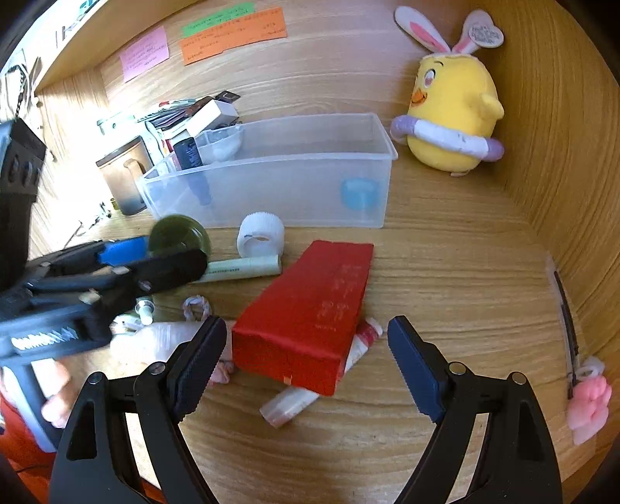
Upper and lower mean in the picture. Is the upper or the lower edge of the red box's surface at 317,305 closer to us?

Lower.

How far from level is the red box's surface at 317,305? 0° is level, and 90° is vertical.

21 degrees.

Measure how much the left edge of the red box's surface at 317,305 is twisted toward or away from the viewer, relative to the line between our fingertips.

0 degrees.

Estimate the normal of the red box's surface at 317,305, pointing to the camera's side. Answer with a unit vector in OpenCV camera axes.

(0.02, -0.91, -0.42)

